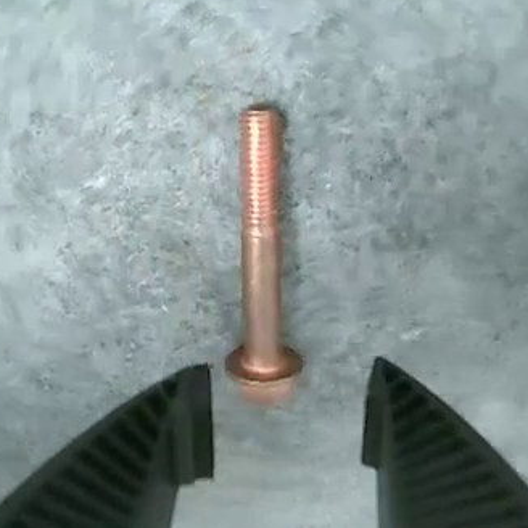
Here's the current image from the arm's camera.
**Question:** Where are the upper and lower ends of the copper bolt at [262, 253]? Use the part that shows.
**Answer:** [261, 103] and [263, 401]

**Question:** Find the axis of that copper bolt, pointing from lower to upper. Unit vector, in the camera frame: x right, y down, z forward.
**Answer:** x=-0.01, y=-0.92, z=-0.39

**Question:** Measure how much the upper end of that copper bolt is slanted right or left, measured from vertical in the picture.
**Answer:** left by 1 degree

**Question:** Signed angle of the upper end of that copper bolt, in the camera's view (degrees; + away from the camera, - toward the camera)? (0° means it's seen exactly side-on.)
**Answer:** -23

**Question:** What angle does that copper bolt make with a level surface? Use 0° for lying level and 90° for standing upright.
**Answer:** 3 degrees

